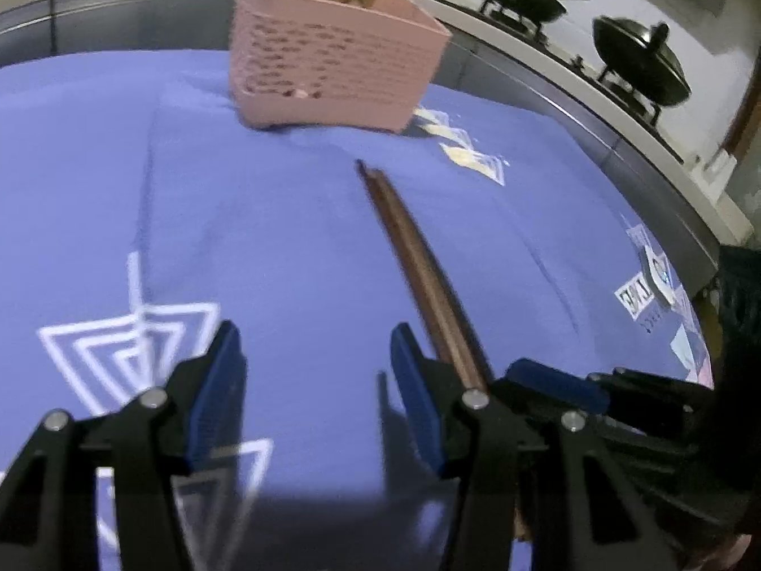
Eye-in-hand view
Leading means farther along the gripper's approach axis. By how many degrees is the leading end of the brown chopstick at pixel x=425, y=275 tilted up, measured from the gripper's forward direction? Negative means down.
39
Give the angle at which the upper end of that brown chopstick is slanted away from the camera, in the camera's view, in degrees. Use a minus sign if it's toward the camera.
28
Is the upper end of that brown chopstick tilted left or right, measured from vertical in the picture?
Left
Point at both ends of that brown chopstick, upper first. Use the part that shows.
x=362, y=158 and x=479, y=395
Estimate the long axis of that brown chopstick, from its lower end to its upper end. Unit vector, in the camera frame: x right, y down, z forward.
x=-0.35, y=-0.83, z=0.43
